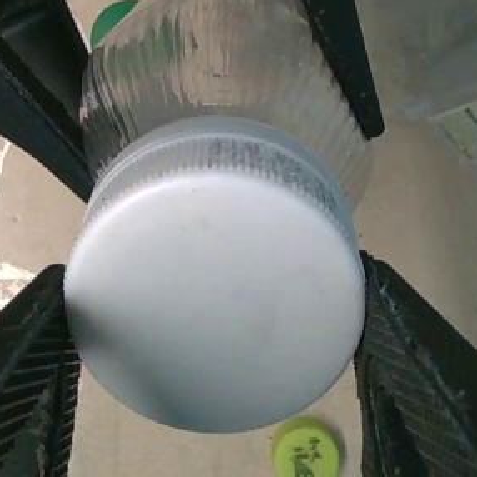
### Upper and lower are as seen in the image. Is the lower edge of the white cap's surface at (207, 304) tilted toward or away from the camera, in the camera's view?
away

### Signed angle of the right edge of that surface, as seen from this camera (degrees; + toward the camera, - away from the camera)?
4

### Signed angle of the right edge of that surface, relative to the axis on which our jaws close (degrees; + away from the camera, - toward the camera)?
-3

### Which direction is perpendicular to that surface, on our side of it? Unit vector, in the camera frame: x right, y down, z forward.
x=-0.02, y=0.44, z=-0.90

